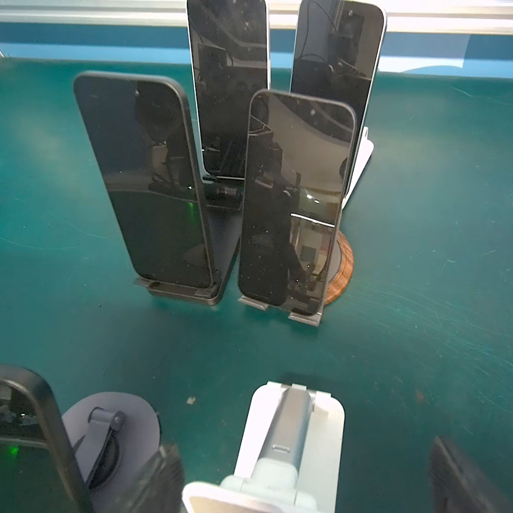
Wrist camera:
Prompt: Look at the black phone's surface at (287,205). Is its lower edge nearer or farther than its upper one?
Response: Farther

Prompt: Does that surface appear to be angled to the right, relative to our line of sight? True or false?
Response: False

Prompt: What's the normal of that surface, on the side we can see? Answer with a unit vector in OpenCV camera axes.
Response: [-0.38, 0.38, -0.85]

